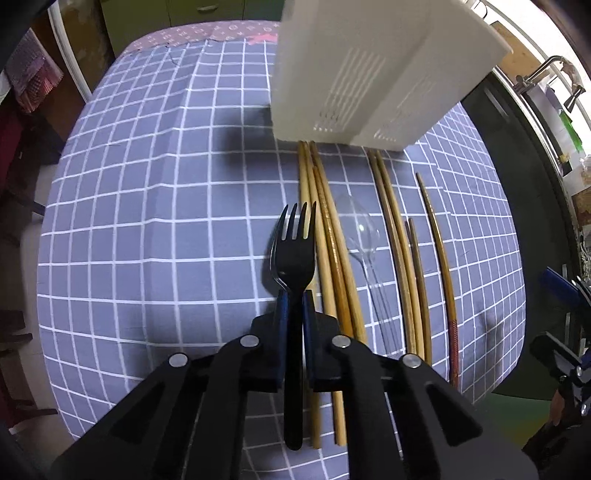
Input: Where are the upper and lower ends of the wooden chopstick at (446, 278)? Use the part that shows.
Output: (416, 172) and (453, 388)
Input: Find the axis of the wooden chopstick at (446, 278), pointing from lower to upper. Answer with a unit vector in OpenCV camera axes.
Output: x=-0.16, y=-0.96, z=0.22
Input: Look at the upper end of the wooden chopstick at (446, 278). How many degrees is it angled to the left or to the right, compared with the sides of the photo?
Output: Left by 10 degrees
